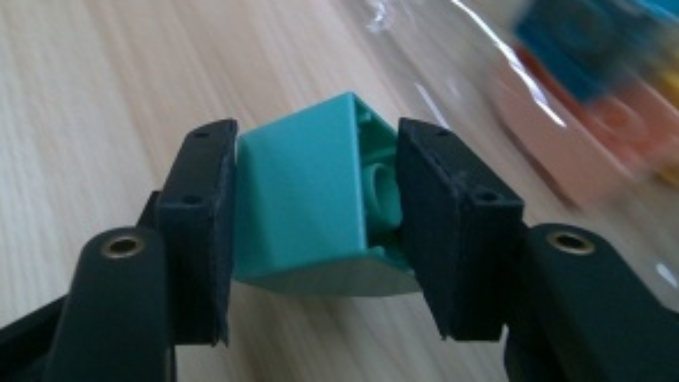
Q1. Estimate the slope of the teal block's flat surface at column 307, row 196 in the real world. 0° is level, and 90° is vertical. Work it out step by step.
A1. Normal (right, down, forward): (-0.47, -0.31, -0.83)
Up: (0.20, -0.42, -0.88)
Result: 40°.

